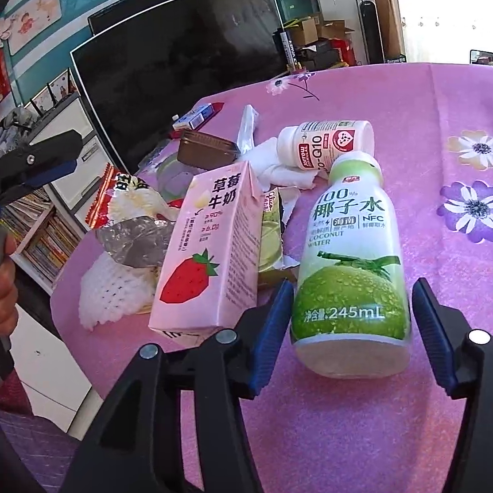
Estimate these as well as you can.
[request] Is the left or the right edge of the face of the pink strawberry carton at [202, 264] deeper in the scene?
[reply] Left.
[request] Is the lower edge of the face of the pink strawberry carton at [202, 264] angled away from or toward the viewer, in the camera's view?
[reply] Toward.
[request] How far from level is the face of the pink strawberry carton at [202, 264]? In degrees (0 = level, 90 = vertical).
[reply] 2°.
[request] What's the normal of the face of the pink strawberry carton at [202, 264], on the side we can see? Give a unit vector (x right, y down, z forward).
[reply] [-0.44, -0.58, -0.68]
